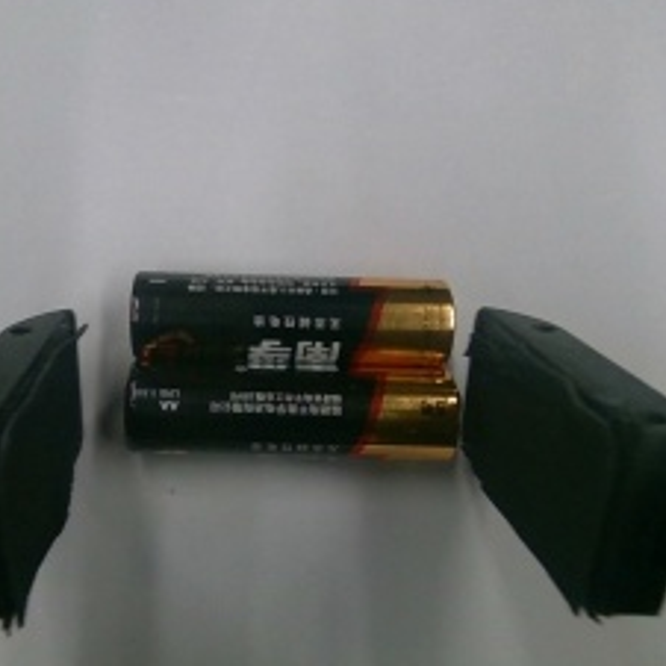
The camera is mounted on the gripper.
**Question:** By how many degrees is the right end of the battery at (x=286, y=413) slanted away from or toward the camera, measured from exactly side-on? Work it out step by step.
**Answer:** Ends: right (x=458, y=421); left (x=124, y=405)
Axis, left to right (right, down, forward): (0.98, 0.05, 0.17)
Result: away by 6°

